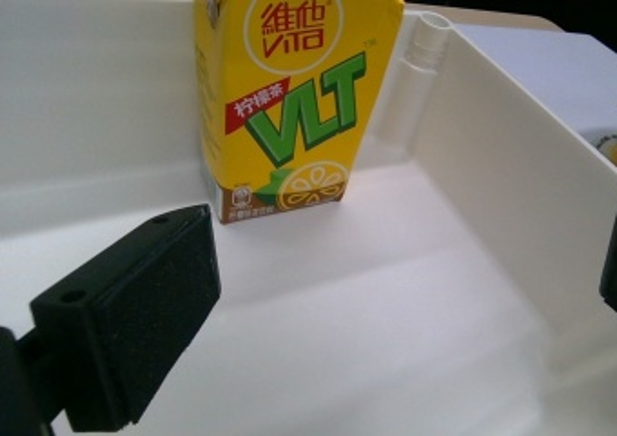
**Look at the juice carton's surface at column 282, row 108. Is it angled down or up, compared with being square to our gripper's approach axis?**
Down.

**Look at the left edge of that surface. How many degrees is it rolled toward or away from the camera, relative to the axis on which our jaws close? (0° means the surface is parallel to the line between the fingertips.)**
Toward by 27°.

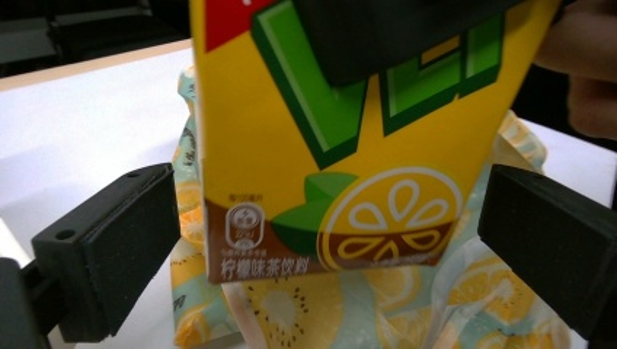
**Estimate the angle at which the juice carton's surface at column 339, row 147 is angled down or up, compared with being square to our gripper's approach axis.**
Down by 14°.

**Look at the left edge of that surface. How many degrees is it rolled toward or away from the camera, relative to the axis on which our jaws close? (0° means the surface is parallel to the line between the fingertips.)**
Toward by 10°.

